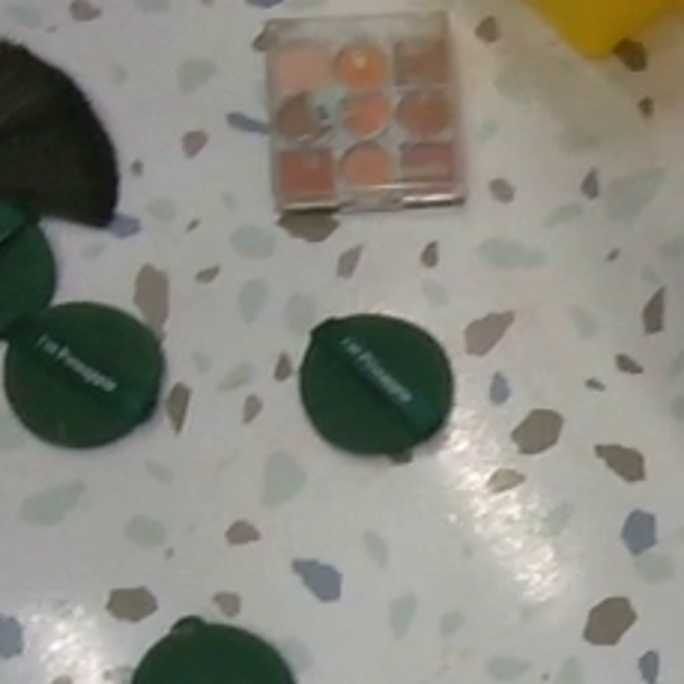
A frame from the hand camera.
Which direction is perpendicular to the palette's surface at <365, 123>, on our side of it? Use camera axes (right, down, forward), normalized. [-0.19, -0.45, -0.87]
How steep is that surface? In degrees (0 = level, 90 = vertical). 1°.
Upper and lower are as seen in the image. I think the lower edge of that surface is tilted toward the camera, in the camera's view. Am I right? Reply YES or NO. YES
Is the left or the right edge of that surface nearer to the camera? The right edge.
